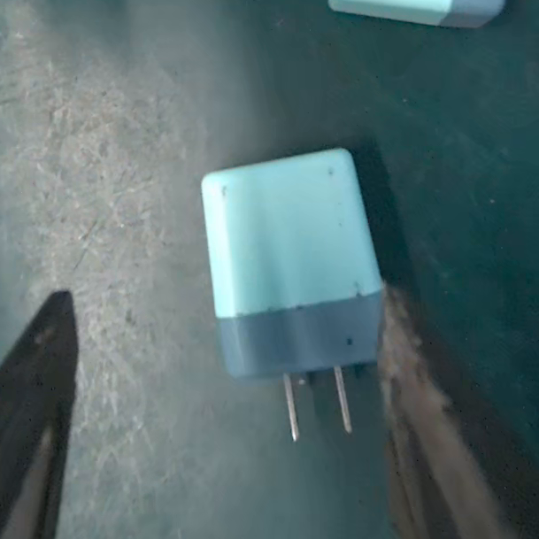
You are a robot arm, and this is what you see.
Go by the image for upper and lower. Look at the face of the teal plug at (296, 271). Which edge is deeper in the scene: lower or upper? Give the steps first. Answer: Normal (right, down, forward): x=-0.04, y=0.15, z=-0.99
Result: Lower
